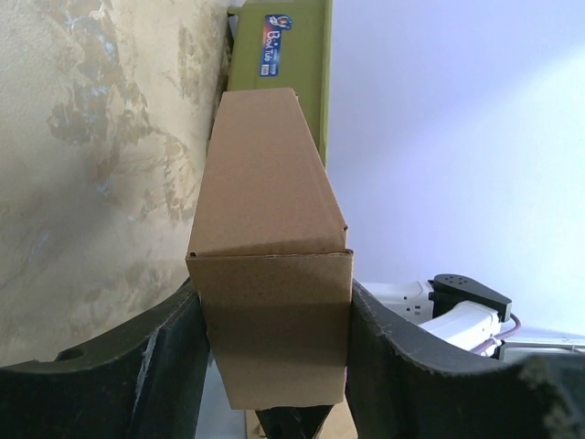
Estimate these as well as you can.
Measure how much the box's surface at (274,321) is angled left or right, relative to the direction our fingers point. 1 degree right
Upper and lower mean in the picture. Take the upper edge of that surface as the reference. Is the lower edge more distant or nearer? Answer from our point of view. more distant
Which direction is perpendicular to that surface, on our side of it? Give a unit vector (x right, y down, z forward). (0.01, 0.57, -0.82)
